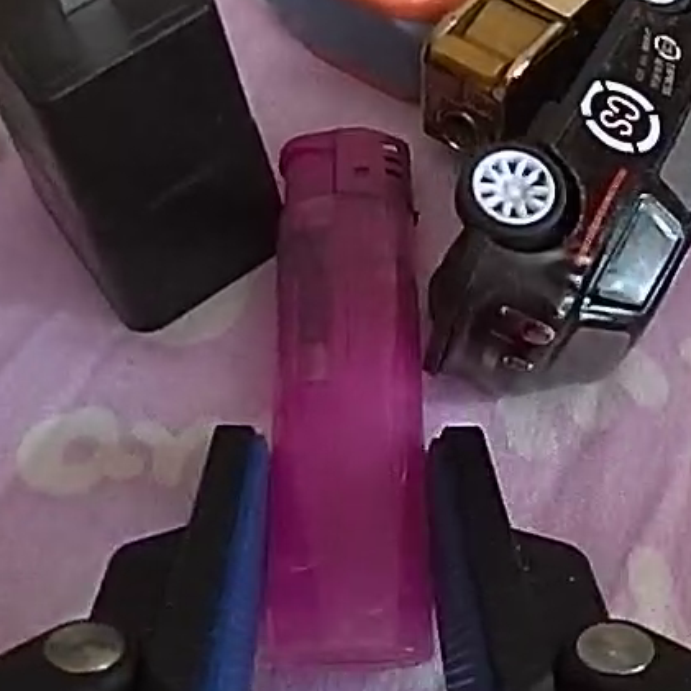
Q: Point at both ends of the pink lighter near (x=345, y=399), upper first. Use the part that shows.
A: (x=347, y=128) and (x=342, y=668)
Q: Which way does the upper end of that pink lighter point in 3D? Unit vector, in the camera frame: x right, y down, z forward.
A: [0.01, -0.86, 0.51]
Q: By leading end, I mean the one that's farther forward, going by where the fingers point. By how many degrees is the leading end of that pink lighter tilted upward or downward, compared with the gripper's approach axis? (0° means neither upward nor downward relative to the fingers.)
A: upward by 36 degrees
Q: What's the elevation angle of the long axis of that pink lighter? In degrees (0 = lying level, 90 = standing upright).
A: 1 degree
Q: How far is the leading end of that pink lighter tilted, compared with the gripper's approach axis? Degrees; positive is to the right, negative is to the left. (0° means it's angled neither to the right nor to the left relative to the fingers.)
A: 1
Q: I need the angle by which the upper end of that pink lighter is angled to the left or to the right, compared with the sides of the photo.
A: to the right by 1 degree
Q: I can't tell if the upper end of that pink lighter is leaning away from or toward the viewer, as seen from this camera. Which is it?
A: away from the viewer
